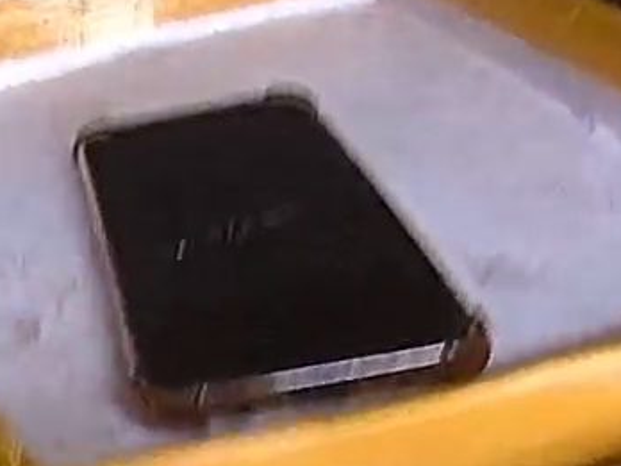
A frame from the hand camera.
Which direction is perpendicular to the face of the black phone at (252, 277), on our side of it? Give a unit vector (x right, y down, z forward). (-0.11, -0.87, -0.47)
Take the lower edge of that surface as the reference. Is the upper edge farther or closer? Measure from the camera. Farther
